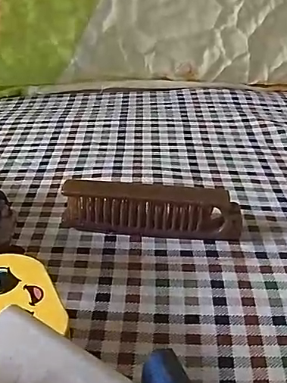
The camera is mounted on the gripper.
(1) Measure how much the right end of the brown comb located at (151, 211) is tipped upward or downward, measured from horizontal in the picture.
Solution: down by 6°
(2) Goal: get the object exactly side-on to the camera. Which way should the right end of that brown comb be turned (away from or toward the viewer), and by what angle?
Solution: turn it away from the viewer by 3°
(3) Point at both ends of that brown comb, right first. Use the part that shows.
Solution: (242, 220) and (60, 202)
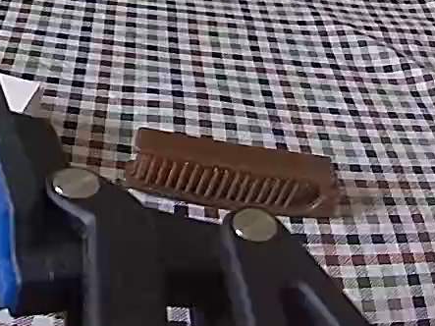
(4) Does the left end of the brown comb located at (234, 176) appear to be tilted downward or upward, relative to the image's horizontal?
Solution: up
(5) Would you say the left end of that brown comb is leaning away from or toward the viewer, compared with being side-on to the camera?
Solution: toward
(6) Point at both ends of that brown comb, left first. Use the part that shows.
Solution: (128, 158) and (339, 189)
